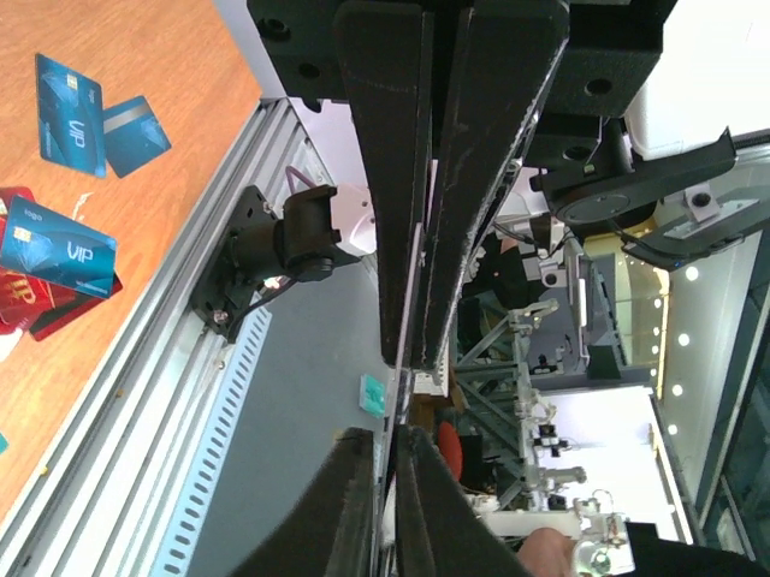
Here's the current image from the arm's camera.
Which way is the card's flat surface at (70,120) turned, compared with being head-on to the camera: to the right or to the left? right
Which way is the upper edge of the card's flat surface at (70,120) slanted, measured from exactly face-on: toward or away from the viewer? away
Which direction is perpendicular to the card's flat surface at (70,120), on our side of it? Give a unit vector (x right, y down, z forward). (0.93, -0.16, -0.32)
